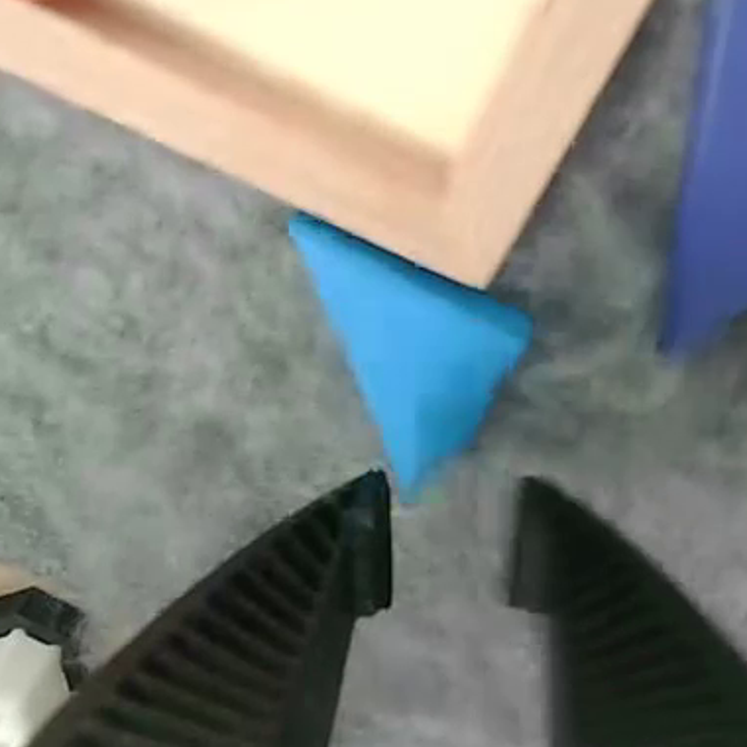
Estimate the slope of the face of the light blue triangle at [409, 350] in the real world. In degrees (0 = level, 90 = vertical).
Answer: 2°.
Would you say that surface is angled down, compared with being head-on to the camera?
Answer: Yep.
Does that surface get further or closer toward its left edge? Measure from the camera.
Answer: Further.
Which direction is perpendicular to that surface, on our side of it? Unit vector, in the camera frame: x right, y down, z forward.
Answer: [-0.18, 0.55, -0.82]
